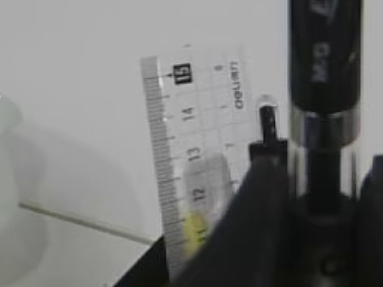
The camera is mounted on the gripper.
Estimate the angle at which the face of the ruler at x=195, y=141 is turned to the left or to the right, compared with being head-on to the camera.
to the right by 26°

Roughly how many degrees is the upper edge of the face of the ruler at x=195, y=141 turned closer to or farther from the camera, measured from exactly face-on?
closer to the camera by 2°

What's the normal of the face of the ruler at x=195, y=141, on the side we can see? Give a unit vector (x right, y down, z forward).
[0.44, 0.04, -0.90]

